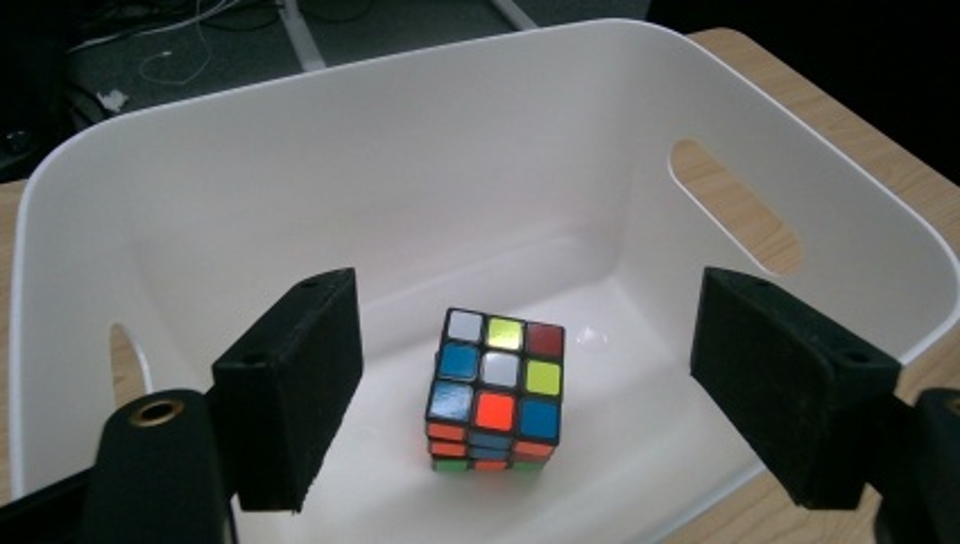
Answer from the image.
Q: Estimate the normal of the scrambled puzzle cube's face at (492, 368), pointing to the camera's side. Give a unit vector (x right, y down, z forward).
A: [0.09, -0.56, -0.82]
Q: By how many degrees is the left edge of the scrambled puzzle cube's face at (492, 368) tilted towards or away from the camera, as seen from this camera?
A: Towards by 7 degrees.
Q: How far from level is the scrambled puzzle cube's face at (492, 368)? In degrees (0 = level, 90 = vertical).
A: 2 degrees.
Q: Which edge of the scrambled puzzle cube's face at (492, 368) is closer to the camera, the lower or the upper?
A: Lower.
